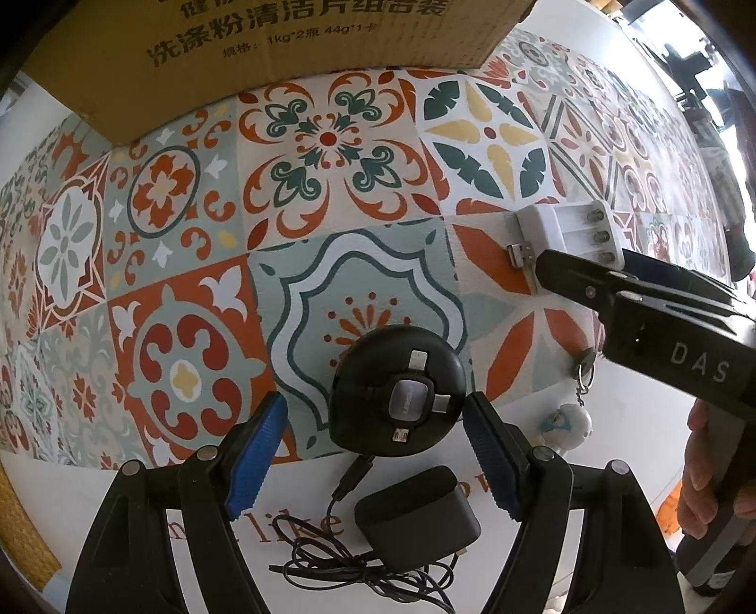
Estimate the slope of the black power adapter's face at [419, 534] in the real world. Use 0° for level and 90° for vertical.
5°
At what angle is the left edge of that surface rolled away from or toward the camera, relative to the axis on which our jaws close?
Toward by 5°
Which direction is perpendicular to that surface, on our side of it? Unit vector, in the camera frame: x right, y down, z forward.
[0.11, -0.08, -0.99]
